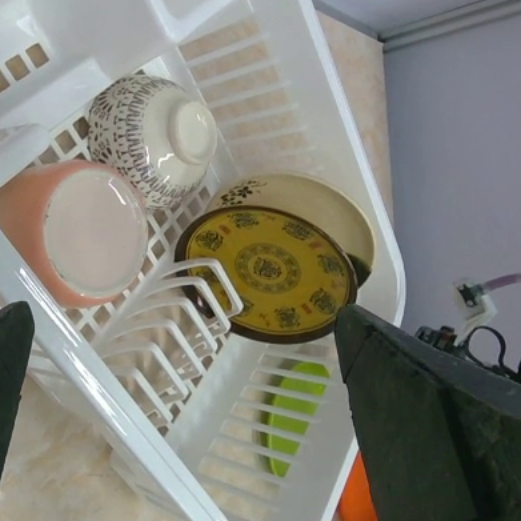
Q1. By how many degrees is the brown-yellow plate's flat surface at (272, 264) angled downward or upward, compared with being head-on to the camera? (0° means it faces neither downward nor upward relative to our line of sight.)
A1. downward by 42°

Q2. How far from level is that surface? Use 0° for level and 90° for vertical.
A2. 73°

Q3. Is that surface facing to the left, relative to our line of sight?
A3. yes

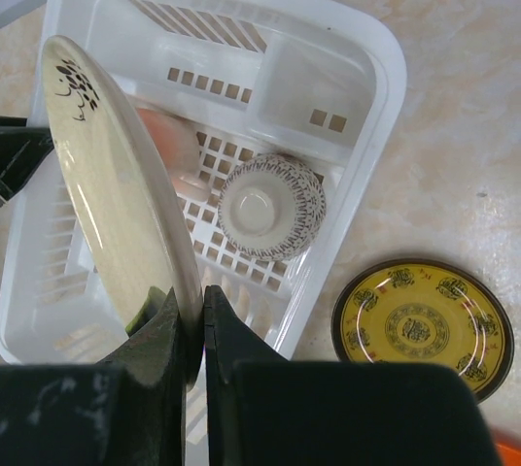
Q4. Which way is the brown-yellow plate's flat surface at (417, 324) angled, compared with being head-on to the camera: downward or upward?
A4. downward

